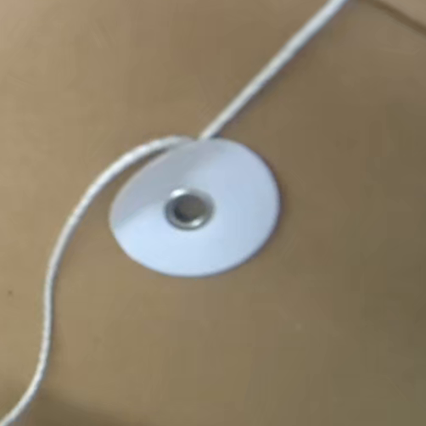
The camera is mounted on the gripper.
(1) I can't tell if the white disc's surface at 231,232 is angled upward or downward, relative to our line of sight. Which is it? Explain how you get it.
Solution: Normal (right, down, forward): [0.08, 0.46, -0.88]
Result: down
